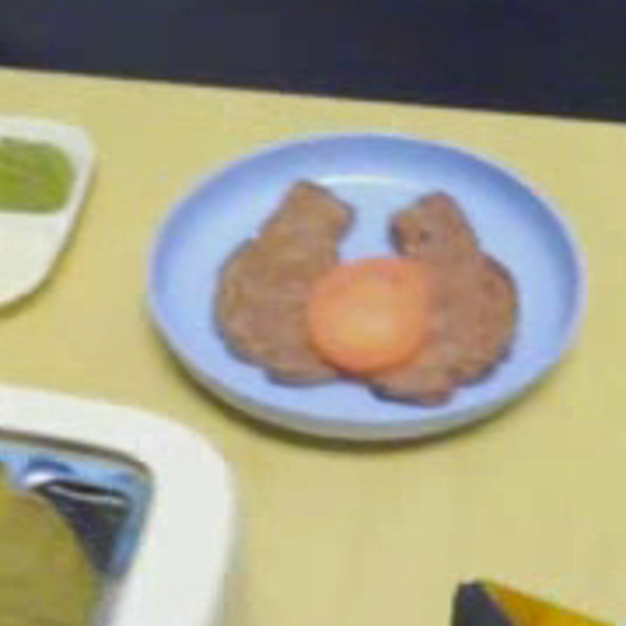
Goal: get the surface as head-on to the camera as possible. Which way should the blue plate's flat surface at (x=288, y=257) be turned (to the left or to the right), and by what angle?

Turn it right by 1°.

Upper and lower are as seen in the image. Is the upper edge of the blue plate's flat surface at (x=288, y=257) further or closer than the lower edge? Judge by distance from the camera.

Further.

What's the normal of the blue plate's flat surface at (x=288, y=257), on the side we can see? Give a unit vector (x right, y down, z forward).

[0.00, -0.64, -0.77]

